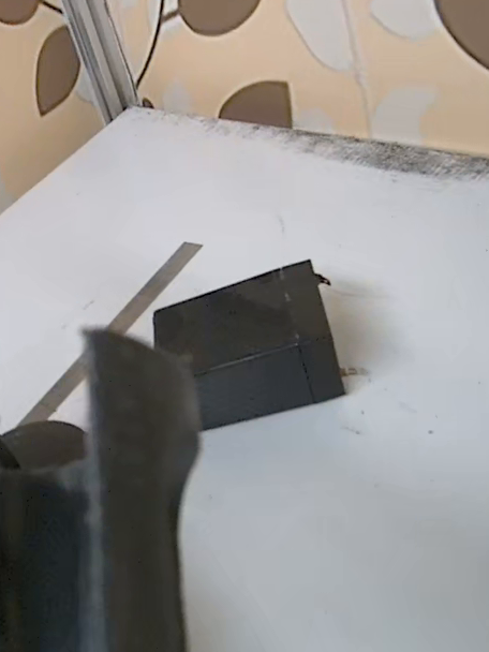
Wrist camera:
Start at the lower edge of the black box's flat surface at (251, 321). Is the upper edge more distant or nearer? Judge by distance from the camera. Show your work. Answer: Normal (right, down, forward): (-0.26, -0.73, -0.64)
Result: More distant
